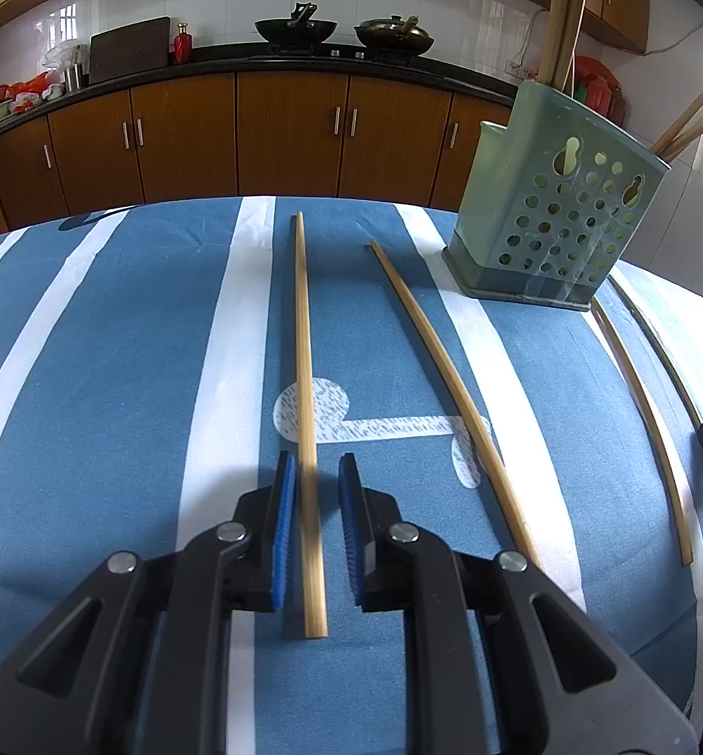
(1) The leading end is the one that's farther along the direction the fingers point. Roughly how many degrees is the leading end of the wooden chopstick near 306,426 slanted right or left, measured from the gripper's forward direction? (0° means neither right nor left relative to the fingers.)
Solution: 3 degrees left
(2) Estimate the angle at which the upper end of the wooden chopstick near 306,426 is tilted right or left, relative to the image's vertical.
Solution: 2 degrees left
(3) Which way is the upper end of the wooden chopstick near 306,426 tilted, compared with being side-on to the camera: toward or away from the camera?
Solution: away
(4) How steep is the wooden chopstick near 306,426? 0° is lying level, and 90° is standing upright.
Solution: 0 degrees
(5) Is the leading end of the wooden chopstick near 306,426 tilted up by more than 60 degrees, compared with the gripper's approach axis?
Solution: no
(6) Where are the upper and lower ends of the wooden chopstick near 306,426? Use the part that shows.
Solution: 299,212 and 316,638
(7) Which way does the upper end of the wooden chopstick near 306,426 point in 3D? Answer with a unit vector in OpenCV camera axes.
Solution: (-0.11, -0.78, 0.62)
